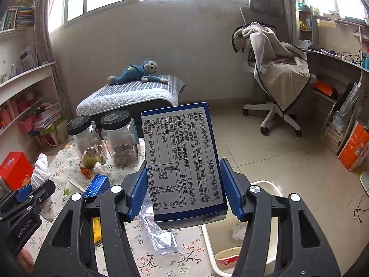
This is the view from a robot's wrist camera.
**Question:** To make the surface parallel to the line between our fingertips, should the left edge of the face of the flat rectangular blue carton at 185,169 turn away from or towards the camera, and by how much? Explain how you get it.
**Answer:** Normal (right, down, forward): [0.02, -0.26, -0.97]
Line between the fingertips: [1.00, 0.00, -0.01]
Result: Turn it away from the camera by 2°.

